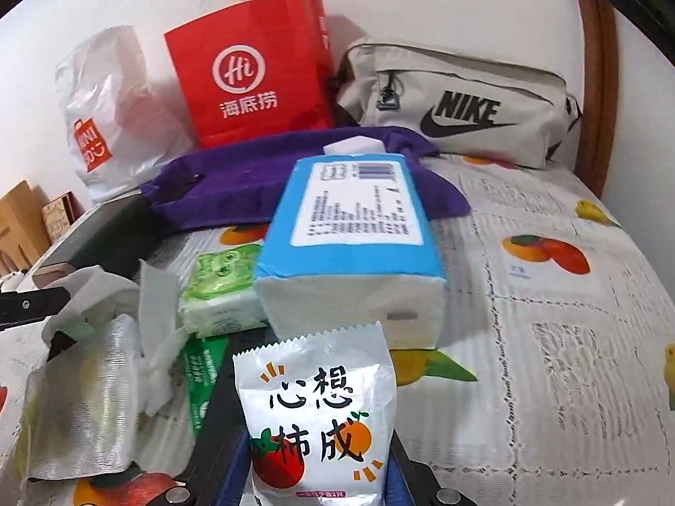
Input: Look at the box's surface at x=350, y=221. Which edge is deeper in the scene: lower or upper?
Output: Upper.
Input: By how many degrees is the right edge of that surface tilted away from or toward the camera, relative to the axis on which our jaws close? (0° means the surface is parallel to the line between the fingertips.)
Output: 9 degrees toward.
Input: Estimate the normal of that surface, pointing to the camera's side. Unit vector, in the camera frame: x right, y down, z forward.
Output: (-0.09, -0.79, -0.61)
